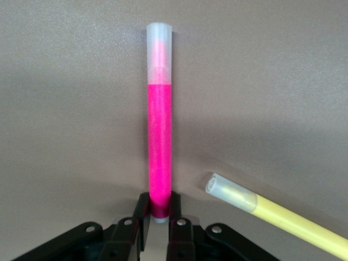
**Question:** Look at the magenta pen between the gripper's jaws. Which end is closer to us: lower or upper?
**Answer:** The upper end

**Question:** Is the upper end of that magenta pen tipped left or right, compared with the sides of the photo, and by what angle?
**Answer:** 0 degrees

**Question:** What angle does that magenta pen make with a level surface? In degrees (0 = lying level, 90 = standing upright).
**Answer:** 1 degree

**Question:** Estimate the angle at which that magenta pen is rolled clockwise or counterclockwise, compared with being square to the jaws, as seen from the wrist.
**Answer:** Clockwise by 1 degree

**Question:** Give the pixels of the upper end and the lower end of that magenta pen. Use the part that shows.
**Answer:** x=159, y=22 and x=160, y=222

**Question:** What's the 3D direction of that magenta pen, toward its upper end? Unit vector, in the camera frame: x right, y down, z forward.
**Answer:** x=0.01, y=-0.98, z=-0.19

